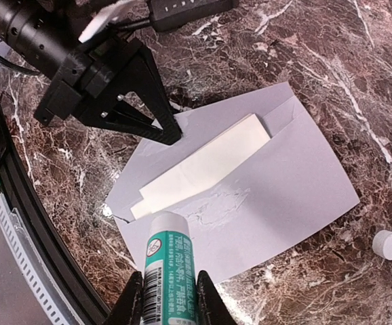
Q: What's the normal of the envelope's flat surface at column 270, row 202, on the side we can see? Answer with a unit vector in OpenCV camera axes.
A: [-0.22, -0.11, -0.97]
